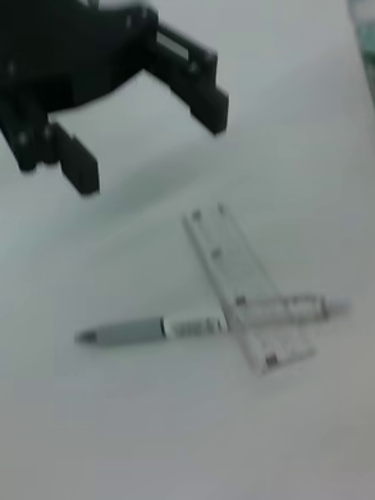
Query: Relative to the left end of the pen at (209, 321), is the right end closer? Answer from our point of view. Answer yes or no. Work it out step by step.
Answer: Ends: right (348, 301); left (76, 341)
Axis, left to right (right, down, forward): (0.95, -0.18, -0.25)
Result: yes
